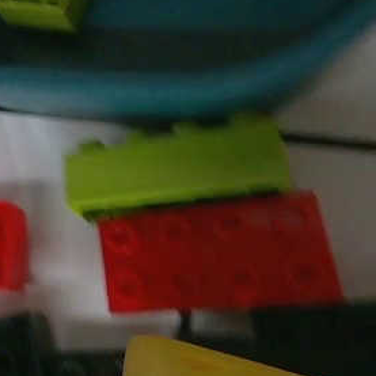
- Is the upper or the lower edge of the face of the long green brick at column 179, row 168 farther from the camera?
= Upper
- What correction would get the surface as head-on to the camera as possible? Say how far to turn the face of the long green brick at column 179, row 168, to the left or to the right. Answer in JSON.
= {"turn": "right", "degrees": 5}
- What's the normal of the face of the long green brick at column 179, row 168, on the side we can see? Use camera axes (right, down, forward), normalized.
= x=-0.08, y=-0.20, z=-0.98
